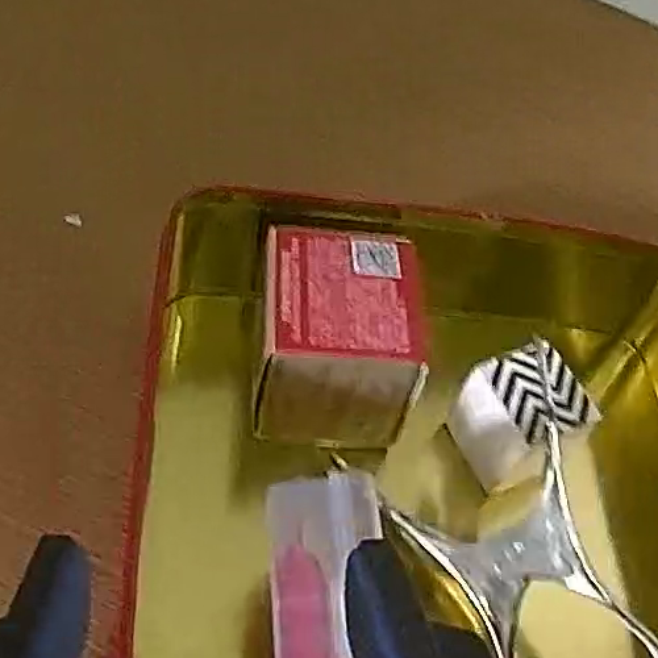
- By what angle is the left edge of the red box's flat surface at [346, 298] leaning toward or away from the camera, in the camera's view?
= toward by 9°
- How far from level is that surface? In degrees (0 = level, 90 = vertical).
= 6°
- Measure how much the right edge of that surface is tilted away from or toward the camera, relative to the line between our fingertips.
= toward by 1°
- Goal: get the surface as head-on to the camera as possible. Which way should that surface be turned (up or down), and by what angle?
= turn it down by 35°
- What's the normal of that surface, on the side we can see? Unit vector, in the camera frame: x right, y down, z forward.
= [0.11, -0.54, -0.84]
